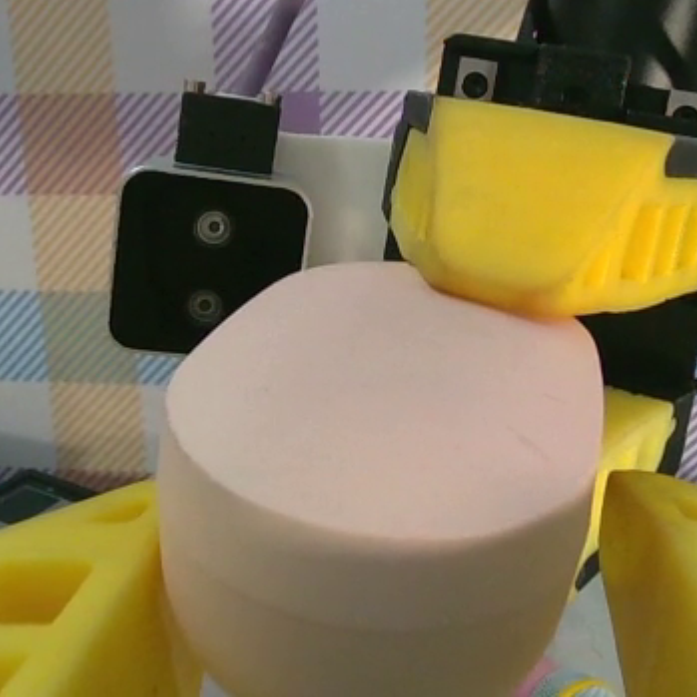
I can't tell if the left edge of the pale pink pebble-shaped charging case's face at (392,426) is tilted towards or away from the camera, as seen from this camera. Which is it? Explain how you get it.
Normal (right, down, forward): (0.13, -0.83, -0.54)
Result: Towards
